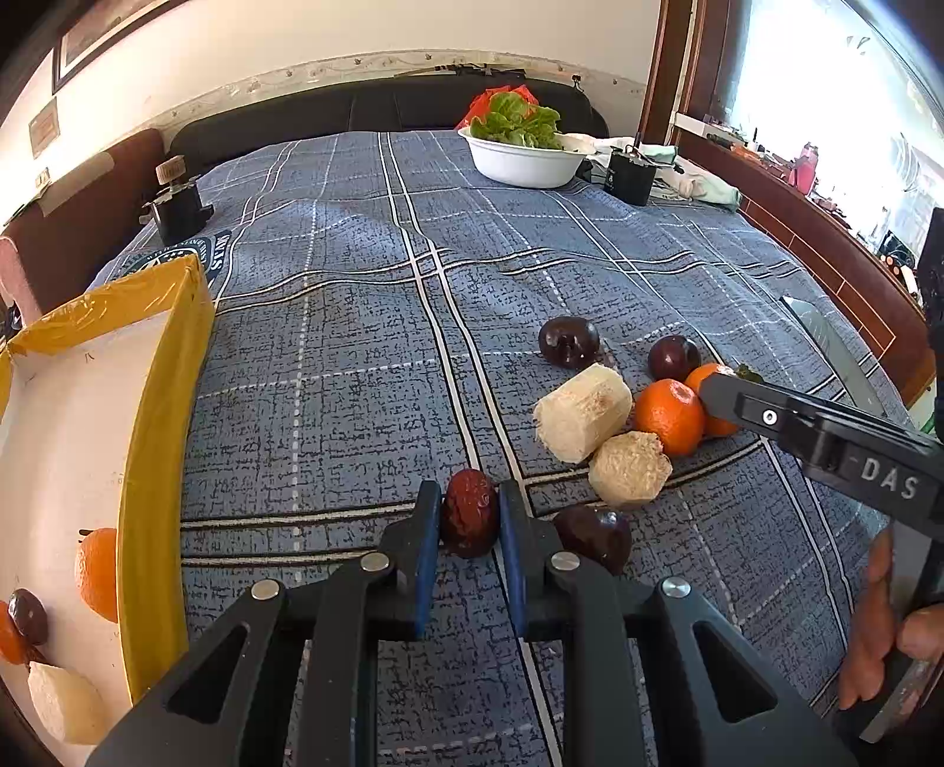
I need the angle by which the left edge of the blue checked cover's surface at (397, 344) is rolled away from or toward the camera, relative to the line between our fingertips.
Toward by 2°

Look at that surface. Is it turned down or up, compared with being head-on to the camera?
Up

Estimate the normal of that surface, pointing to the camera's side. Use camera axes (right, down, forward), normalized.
x=0.06, y=-0.63, z=-0.77

